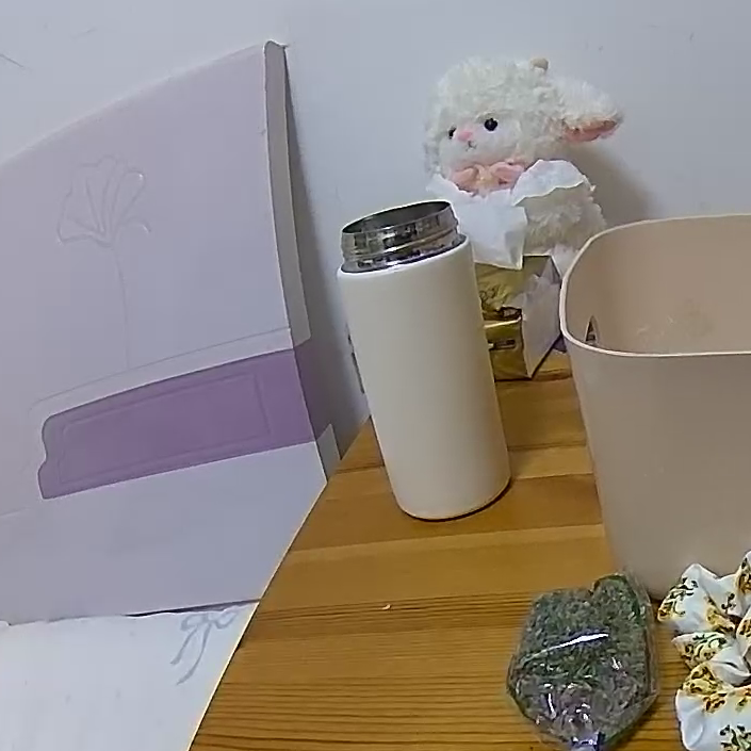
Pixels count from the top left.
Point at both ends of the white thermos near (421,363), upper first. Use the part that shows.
(395,206) and (453,519)
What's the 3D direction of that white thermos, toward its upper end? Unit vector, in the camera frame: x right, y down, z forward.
(-0.23, -0.91, -0.35)
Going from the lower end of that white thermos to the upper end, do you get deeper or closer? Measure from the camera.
closer
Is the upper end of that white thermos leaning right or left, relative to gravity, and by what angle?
right by 2 degrees
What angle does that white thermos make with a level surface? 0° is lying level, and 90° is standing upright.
88 degrees
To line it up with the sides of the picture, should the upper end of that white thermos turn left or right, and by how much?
turn it right by 11 degrees
